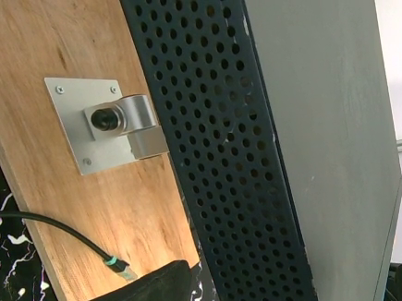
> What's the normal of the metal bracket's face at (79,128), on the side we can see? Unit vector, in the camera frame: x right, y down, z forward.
[0.82, -0.21, -0.53]
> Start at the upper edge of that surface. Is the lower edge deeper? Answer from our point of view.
no
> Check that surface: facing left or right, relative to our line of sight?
right
